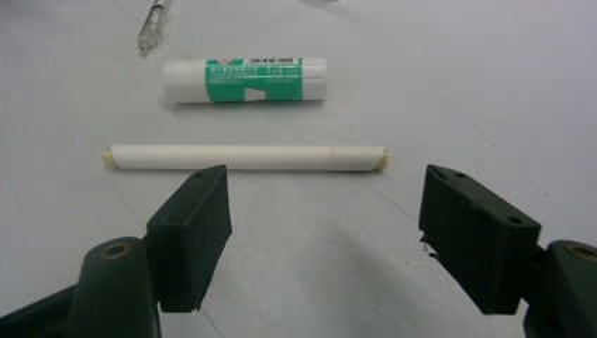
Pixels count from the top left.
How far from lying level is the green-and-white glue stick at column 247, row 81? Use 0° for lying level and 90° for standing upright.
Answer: 1°.
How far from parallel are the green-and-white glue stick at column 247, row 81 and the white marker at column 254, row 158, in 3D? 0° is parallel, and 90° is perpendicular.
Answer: 3°.
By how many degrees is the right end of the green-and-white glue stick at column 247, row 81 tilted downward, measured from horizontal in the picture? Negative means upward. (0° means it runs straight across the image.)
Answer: -3
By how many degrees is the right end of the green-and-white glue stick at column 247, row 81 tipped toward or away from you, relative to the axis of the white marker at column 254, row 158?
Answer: 1° away.
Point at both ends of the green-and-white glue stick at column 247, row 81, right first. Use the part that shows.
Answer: column 326, row 77 and column 163, row 85
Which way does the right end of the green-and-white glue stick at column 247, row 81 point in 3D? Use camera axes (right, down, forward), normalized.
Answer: [1.00, -0.04, -0.03]
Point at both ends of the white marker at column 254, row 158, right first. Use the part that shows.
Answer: column 387, row 159 and column 103, row 156
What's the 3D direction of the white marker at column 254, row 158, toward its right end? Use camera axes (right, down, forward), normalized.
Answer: [1.00, 0.01, -0.04]
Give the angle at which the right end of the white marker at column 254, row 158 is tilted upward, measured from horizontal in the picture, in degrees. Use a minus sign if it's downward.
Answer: -1
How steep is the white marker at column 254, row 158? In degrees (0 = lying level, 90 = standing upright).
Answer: 1°.
